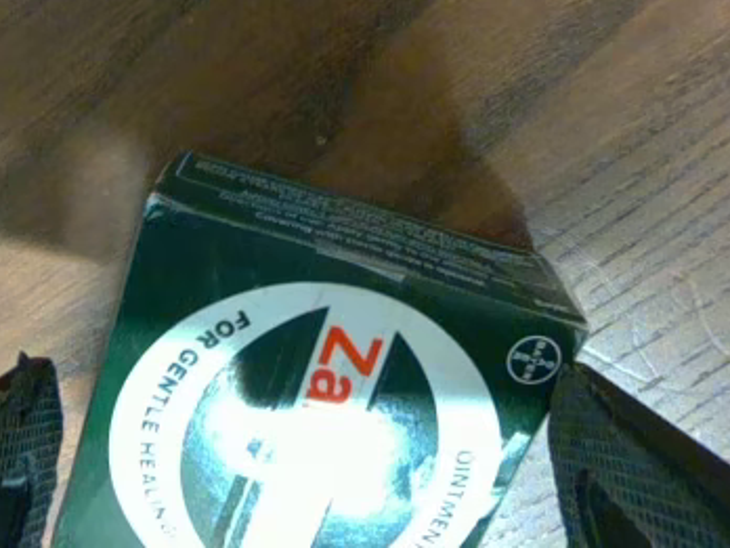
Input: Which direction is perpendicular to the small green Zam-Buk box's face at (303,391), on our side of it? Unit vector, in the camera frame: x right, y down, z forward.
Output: [0.08, 0.38, -0.92]
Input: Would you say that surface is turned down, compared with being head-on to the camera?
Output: Yes
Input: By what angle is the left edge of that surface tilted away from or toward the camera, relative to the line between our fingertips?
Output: 0 degrees
